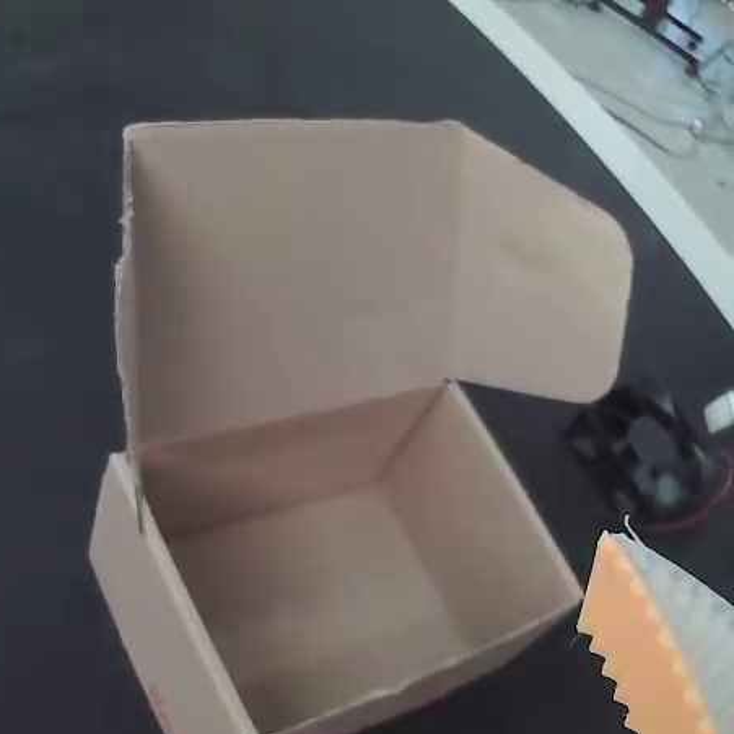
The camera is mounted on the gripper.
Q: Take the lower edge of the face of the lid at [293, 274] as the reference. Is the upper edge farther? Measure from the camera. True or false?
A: false
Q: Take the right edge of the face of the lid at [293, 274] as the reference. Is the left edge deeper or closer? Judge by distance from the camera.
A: closer
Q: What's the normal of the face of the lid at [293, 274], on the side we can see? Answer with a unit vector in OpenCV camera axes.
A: (0.56, 0.37, -0.75)
